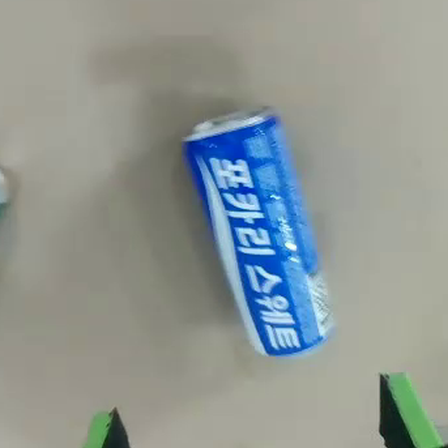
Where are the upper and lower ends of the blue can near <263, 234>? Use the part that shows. <232, 113> and <292, 356>
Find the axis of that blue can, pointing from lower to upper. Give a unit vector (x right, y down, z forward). x=-0.25, y=-0.92, z=-0.28
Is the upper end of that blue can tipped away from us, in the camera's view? nope
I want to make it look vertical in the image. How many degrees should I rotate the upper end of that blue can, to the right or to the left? turn it 14° to the right
